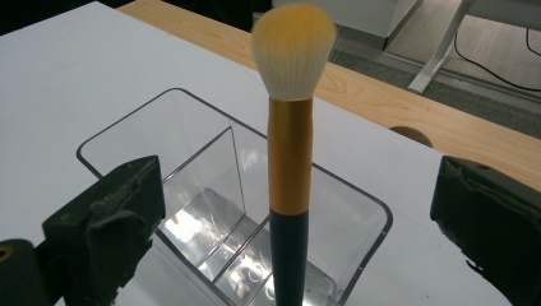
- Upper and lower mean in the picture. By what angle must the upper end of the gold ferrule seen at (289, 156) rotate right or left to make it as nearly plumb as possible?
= Turn it 3 degrees right
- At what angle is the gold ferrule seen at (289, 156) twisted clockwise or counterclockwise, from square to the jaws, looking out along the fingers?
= 1 degree counterclockwise
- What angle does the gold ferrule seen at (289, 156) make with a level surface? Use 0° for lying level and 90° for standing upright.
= 61 degrees
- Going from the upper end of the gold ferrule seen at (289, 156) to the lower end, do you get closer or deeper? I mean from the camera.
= Deeper
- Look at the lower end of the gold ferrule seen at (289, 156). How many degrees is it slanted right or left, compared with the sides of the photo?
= 0 degrees
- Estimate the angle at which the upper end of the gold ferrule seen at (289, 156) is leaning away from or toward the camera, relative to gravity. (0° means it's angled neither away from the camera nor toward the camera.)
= 29 degrees away
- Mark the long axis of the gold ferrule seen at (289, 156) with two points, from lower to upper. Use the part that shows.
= (289, 214) and (289, 98)
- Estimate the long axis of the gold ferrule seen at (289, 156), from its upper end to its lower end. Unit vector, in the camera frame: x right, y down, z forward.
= x=0.02, y=0.93, z=0.36
